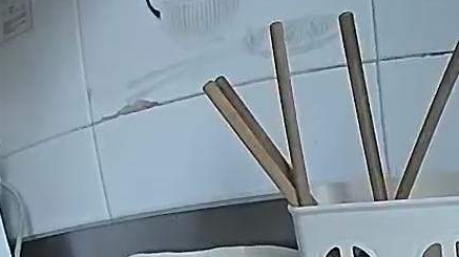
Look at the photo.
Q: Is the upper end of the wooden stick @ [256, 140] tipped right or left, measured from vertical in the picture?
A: left
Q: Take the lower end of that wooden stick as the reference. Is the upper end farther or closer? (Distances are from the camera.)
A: closer
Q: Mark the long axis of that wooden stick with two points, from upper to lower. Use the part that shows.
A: [212, 78] and [301, 202]
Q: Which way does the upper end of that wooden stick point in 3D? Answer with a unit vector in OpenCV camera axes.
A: (-0.60, -0.79, -0.14)
